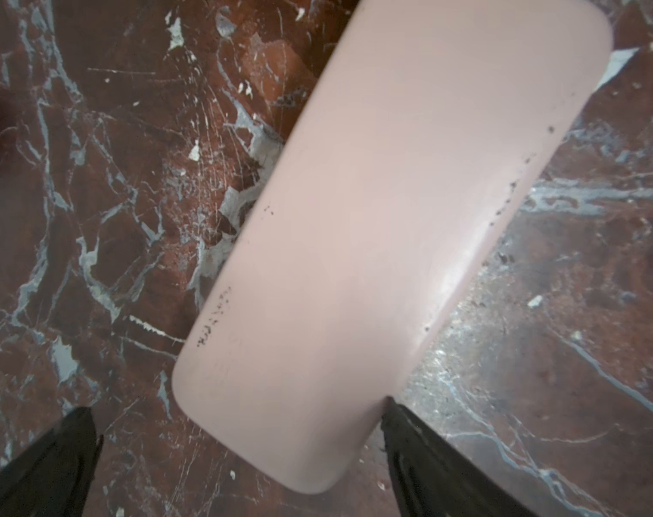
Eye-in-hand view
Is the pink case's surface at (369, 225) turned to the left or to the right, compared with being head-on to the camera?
to the right
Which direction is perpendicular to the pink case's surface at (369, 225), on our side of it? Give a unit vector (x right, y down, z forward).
(0.09, 0.03, -1.00)
